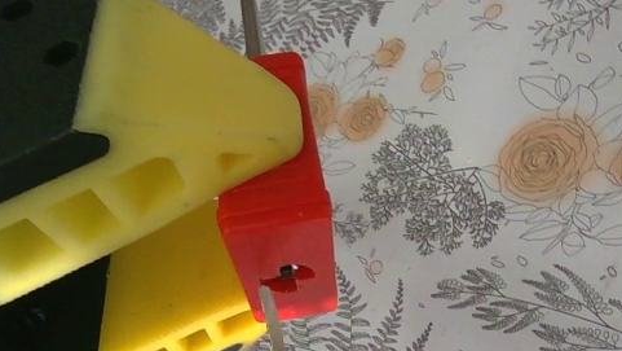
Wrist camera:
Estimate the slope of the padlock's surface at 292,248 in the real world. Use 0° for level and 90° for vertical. 83°
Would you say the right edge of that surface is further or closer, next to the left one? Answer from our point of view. Further
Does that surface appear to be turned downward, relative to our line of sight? Yes
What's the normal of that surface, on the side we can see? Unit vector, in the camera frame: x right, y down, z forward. x=0.12, y=0.71, z=-0.69
